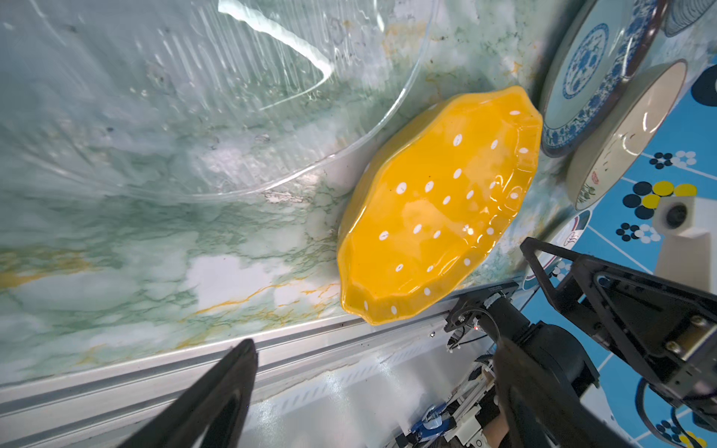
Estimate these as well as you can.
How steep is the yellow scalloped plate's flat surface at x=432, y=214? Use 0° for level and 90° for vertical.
1°
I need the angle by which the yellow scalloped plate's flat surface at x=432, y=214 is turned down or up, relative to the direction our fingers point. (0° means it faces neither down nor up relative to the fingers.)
12° down
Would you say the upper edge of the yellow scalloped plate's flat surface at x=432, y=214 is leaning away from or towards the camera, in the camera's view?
towards
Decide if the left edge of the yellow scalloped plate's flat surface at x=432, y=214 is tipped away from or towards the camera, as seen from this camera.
towards
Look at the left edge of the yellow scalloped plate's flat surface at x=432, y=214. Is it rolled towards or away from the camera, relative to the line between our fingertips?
towards
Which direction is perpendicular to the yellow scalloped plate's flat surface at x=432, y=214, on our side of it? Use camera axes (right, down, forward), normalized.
[0.48, 0.58, -0.66]
